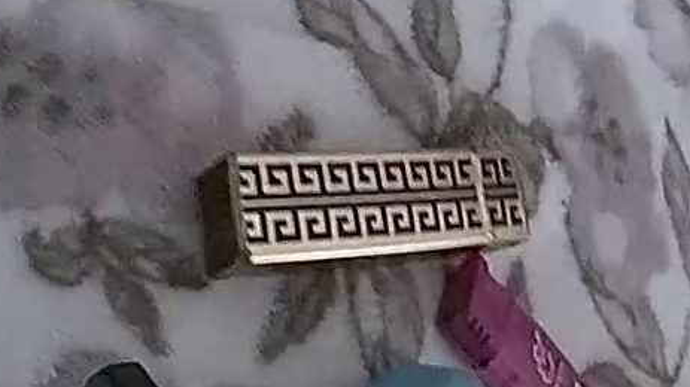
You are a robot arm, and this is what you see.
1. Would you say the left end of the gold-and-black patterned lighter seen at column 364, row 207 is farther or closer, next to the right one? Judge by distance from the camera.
Closer.
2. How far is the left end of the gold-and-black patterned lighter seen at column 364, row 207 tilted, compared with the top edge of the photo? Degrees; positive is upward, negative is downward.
-2
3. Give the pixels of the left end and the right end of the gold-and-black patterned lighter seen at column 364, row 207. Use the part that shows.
column 199, row 212 and column 526, row 199
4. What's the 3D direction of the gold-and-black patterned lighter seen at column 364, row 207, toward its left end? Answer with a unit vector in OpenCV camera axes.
[-0.80, 0.01, -0.60]
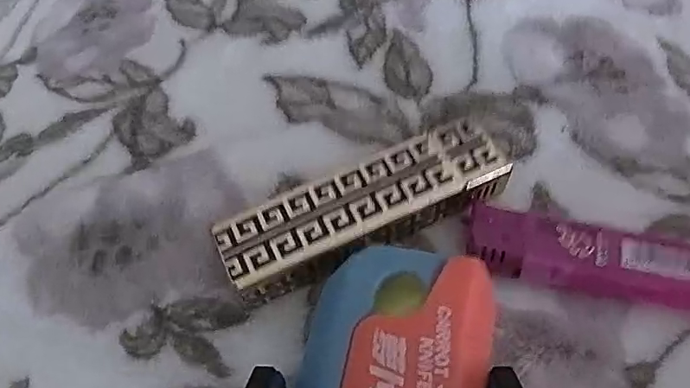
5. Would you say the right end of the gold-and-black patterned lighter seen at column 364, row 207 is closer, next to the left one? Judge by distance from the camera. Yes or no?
No.
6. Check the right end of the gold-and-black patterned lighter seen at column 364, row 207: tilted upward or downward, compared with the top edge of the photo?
Up.
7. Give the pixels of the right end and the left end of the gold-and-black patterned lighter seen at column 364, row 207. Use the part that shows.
column 501, row 140 and column 229, row 277
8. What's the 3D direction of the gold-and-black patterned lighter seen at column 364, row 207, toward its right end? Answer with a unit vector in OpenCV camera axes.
[0.88, -0.44, 0.17]
